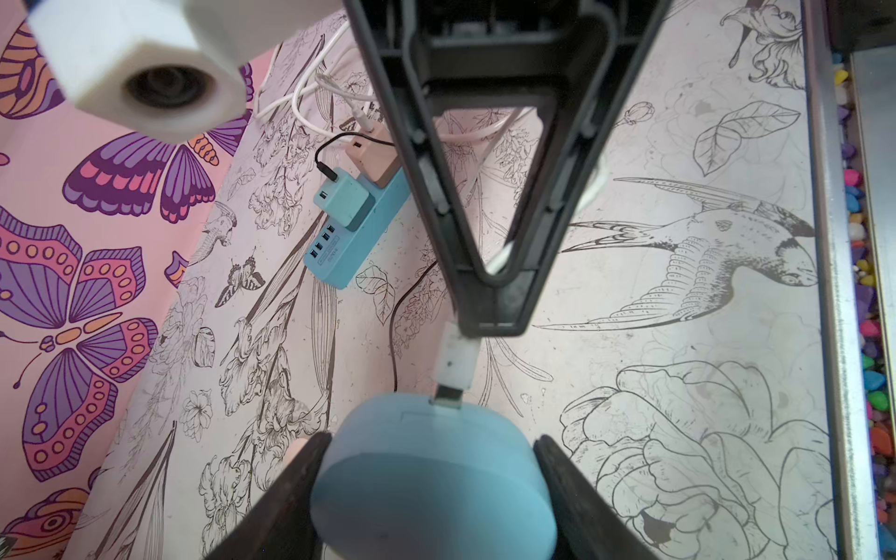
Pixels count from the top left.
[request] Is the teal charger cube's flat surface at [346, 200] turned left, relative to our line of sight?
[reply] no
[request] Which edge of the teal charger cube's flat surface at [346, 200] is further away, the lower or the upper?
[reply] lower
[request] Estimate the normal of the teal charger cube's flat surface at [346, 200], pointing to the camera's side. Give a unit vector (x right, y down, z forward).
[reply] x=0.68, y=0.46, z=-0.58
